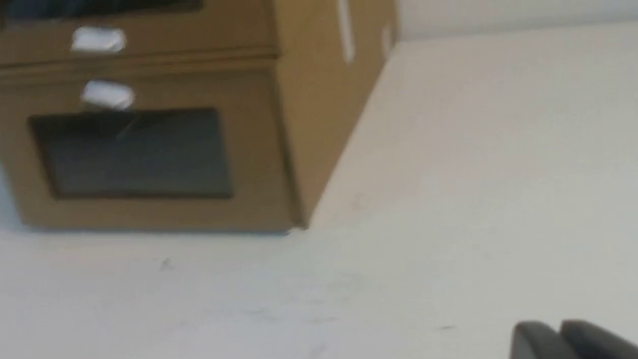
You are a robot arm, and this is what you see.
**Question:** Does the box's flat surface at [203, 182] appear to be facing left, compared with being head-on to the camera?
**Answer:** yes

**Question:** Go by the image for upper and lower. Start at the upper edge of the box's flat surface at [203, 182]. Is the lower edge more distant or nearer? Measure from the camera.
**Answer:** more distant

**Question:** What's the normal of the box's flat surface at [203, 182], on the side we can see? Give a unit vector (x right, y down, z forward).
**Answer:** x=-0.27, y=0.53, z=-0.80

